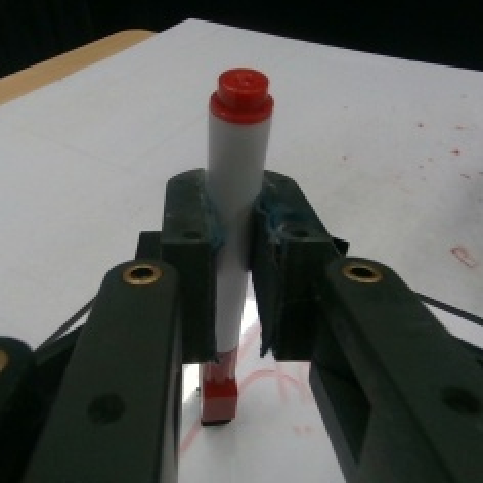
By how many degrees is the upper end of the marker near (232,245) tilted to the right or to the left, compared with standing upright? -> right by 2 degrees
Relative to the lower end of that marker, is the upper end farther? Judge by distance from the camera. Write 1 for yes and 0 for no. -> 0
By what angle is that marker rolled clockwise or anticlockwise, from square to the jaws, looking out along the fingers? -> clockwise by 1 degree
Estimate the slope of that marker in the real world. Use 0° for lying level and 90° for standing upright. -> 80 degrees
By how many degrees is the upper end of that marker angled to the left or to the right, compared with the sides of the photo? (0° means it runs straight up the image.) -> right by 4 degrees
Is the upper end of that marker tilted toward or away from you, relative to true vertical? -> away
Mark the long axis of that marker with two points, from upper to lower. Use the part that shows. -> (243,68) and (221,424)
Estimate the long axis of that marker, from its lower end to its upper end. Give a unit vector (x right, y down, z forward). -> x=0.06, y=-0.85, z=-0.53
